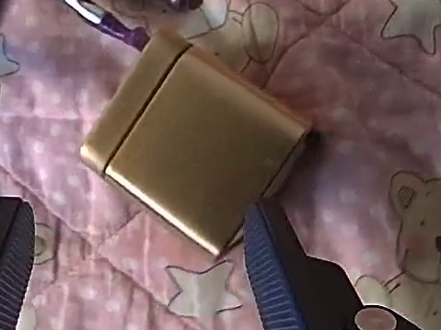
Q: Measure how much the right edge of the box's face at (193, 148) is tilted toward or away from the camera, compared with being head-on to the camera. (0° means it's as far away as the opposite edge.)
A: 15 degrees toward the camera
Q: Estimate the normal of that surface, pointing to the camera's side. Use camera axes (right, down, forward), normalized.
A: x=-0.22, y=0.02, z=-0.98
